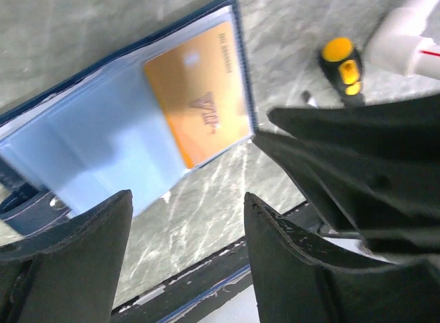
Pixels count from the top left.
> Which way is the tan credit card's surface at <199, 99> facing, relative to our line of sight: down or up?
Down.
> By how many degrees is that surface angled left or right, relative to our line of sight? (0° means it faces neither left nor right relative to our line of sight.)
35 degrees right.
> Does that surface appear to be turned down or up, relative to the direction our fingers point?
Up.
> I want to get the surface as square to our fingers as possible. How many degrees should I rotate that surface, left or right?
Turn it 33 degrees left.
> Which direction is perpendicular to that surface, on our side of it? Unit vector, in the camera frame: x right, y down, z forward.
x=0.57, y=0.53, z=-0.63
